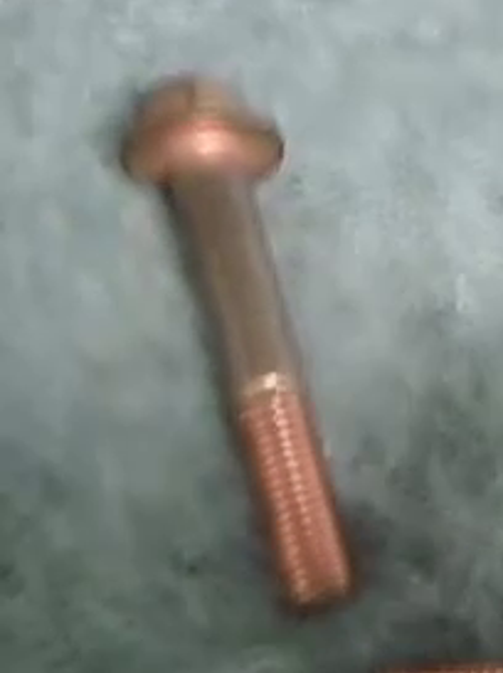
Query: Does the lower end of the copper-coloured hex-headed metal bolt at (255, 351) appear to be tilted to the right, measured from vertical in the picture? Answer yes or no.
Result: Yes
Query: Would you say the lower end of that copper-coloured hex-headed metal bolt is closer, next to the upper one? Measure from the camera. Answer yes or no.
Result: Yes
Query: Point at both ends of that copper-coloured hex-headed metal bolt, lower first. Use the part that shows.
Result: (323, 605) and (181, 78)
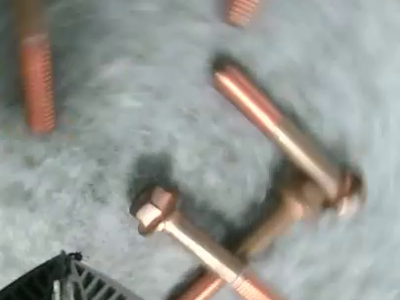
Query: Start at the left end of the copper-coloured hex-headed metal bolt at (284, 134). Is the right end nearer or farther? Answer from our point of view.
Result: Farther
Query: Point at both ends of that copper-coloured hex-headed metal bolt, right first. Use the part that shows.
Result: (361, 207) and (214, 66)
